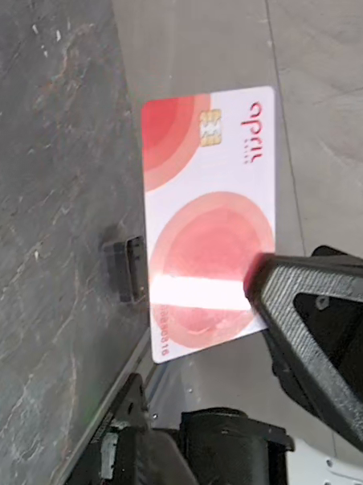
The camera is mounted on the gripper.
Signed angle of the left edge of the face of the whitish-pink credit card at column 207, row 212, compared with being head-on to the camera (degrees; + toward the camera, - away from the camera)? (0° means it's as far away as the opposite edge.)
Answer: 34
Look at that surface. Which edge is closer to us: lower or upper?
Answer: the upper edge
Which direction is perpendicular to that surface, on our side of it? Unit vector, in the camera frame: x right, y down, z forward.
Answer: (0.50, 0.26, -0.83)
